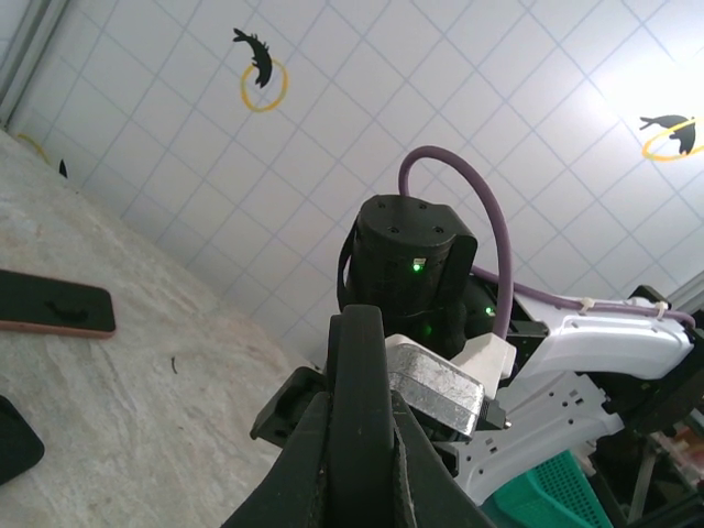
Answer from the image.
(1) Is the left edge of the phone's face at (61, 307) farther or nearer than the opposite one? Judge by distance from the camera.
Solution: Nearer.
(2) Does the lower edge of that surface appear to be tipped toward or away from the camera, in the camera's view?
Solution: Toward.
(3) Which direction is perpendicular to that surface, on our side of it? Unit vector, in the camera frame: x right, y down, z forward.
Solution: [0.67, -0.67, -0.33]
